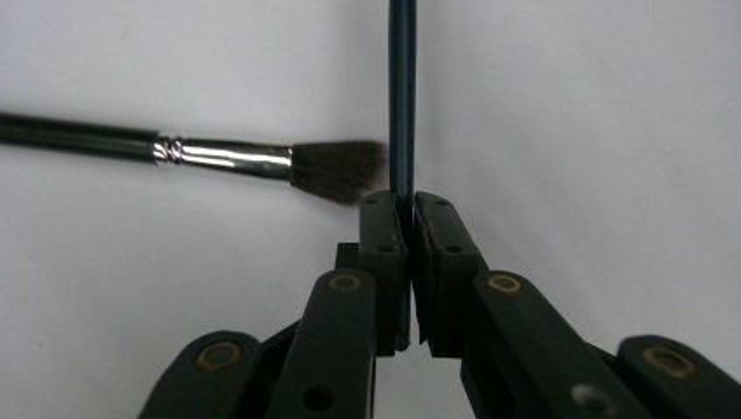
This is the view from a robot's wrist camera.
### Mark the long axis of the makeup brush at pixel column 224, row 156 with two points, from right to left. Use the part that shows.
column 383, row 179 and column 0, row 124

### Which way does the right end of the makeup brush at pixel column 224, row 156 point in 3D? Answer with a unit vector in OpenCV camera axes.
x=0.99, y=0.15, z=-0.02

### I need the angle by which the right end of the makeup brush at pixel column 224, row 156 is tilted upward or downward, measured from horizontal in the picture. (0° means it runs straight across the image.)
Downward by 8 deg

